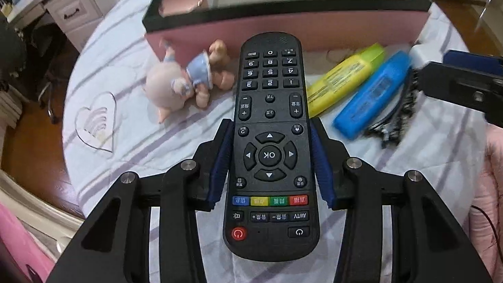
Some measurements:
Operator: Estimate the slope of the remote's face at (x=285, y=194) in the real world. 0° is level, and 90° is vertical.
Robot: 7 deg.
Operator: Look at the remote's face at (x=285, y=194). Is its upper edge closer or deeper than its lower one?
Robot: Deeper.
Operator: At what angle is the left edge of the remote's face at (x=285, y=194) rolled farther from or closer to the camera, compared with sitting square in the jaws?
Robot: 6 deg farther.
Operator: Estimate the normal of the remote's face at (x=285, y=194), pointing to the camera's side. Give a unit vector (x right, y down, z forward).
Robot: x=-0.17, y=-0.40, z=-0.90
